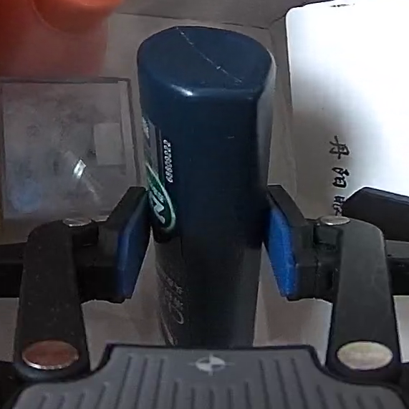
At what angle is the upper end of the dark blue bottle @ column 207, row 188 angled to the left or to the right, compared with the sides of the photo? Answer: 1 deg to the left
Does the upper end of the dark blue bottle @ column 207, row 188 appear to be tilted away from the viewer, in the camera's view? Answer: No
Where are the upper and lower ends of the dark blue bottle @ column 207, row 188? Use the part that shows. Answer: column 203, row 26 and column 211, row 349
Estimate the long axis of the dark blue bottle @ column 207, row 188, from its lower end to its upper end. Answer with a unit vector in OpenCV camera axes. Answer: [-0.02, -0.78, -0.63]
